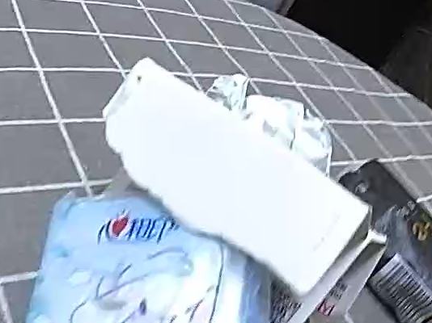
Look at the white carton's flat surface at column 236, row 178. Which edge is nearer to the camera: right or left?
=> right
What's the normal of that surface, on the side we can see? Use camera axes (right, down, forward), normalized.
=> x=-0.32, y=-0.35, z=-0.88
